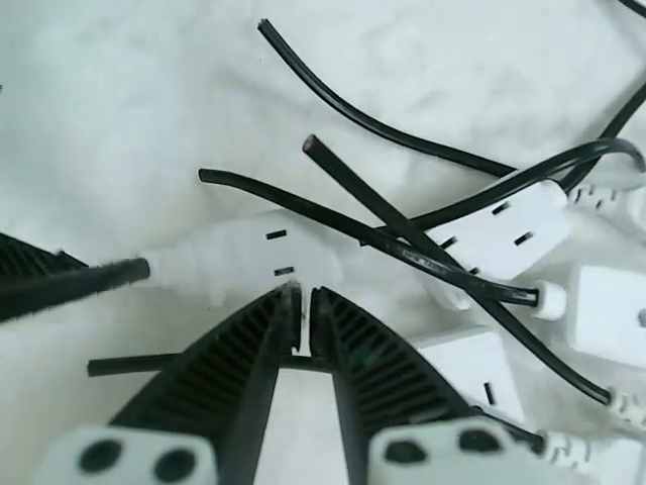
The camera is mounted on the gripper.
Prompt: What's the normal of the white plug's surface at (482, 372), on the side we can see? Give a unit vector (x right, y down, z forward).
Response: [0.07, -0.17, -0.98]

